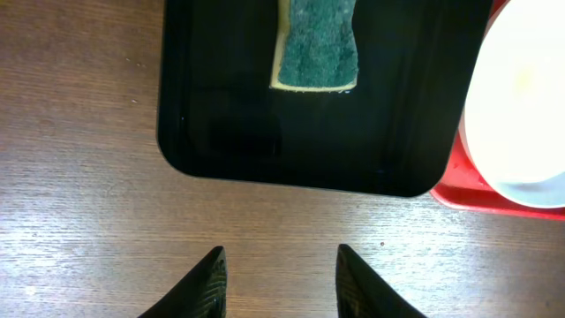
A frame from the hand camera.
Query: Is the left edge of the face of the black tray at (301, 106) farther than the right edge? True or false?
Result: False.
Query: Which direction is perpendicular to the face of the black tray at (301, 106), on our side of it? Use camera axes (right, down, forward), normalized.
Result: [0.11, 0.24, -0.97]
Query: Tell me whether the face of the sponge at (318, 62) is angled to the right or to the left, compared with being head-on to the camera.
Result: Right.
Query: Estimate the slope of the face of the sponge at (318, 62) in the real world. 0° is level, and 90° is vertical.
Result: 2°.
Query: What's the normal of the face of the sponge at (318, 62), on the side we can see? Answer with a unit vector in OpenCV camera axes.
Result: [0.10, 0.23, -0.97]
